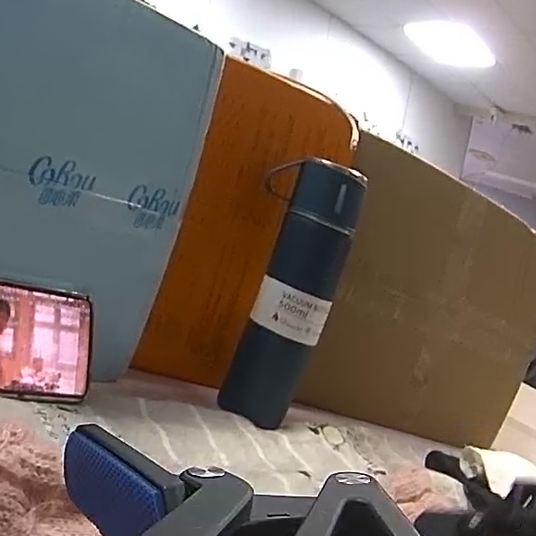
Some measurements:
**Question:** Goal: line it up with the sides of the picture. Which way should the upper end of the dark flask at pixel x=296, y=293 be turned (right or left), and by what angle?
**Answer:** turn it left by 20°

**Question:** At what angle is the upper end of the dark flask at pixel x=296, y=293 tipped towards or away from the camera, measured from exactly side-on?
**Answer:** towards the camera by 4°

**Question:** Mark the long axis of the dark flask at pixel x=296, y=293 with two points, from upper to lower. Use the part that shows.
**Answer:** x=337, y=163 and x=245, y=420

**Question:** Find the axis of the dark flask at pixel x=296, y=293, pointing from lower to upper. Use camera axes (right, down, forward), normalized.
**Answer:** (0.35, -0.94, -0.04)

